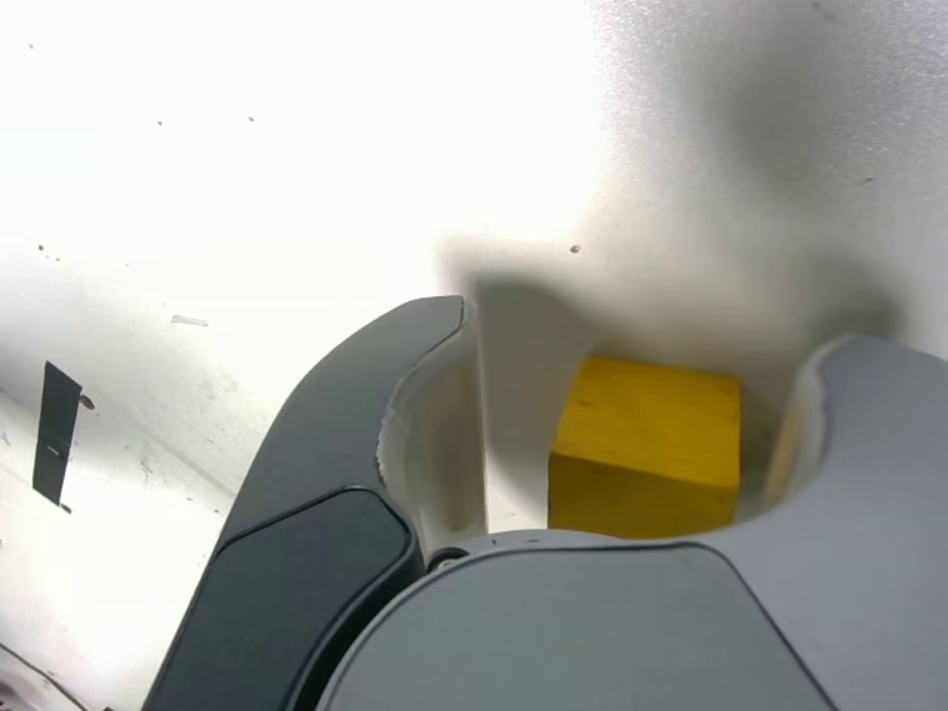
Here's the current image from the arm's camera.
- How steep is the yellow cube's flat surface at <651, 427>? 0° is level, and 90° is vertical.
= 90 deg
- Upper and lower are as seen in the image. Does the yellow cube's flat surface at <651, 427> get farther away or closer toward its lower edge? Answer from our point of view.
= closer
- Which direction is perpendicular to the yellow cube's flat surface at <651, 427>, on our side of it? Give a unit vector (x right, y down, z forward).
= (-0.02, -0.82, -0.58)
